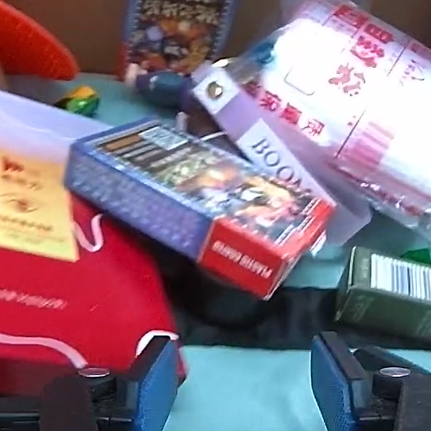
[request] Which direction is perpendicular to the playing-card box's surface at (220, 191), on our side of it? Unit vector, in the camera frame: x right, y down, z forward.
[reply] [0.31, -0.83, -0.46]
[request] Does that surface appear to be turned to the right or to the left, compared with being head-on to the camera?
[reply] Right.
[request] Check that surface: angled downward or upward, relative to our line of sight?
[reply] Up.
